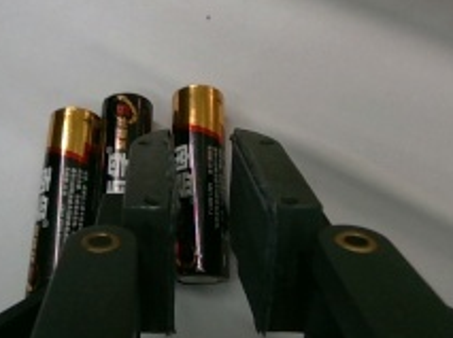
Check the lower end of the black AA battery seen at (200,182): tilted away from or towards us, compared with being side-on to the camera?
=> Towards us.
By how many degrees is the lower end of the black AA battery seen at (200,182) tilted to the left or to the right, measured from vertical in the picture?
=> To the right by 3°.
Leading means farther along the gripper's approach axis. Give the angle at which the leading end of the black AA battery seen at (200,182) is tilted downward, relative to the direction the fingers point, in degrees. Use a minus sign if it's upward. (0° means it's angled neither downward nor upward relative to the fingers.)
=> -52
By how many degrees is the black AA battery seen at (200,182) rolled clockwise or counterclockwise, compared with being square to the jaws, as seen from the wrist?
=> Counterclockwise by 2°.
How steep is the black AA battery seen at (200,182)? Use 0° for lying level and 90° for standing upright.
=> 7°.
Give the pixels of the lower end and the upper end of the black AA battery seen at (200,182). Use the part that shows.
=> (204,281) and (195,85)
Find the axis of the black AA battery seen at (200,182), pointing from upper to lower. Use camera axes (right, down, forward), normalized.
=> (0.06, 0.96, -0.27)
